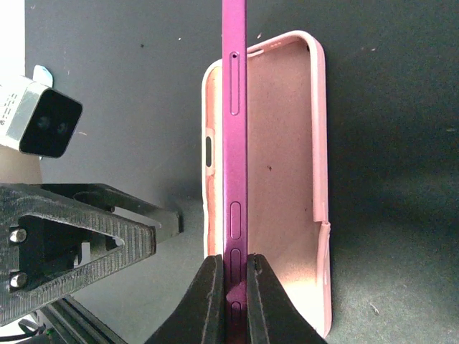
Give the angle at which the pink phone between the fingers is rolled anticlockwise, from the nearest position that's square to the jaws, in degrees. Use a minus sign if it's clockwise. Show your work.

Ends: upper (233, 0); lower (235, 342)
Axis, lower to upper (right, down, forward): (0.00, -1.00, 0.02)
Fingers: (0.01, -0.43, 0.90)
Result: 0

